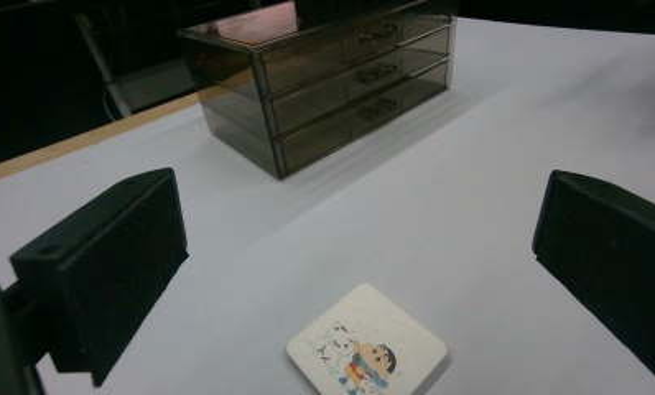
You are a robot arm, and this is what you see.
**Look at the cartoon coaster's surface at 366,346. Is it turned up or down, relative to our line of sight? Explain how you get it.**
Normal (right, down, forward): [-0.10, -0.79, -0.61]
Result: up

